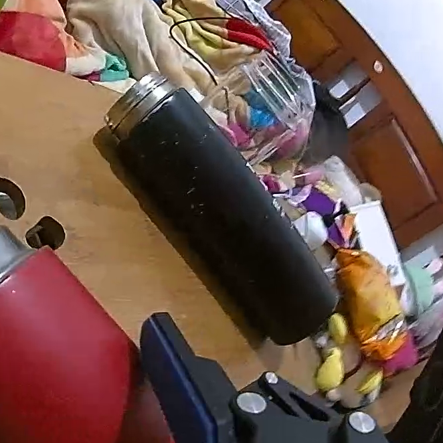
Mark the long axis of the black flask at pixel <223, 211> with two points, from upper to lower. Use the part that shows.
<123, 95> and <311, 335>
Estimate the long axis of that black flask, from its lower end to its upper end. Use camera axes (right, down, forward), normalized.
[-0.62, -0.75, -0.22]
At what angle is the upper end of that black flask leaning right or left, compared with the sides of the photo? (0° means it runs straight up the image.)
Left by 38 deg.
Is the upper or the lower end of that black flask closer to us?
Upper.
